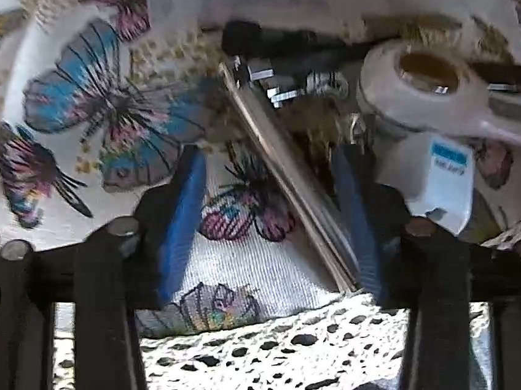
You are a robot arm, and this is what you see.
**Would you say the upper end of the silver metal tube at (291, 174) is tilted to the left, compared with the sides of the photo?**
yes

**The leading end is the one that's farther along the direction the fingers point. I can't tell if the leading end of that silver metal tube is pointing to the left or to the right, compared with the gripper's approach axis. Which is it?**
left

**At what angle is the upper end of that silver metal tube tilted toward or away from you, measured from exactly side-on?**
away by 17 degrees

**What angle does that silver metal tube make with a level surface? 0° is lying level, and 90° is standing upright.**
2 degrees

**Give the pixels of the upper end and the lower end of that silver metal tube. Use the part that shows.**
(225, 59) and (360, 287)

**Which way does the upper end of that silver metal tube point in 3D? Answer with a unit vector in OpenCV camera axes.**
[-0.45, -0.86, 0.25]

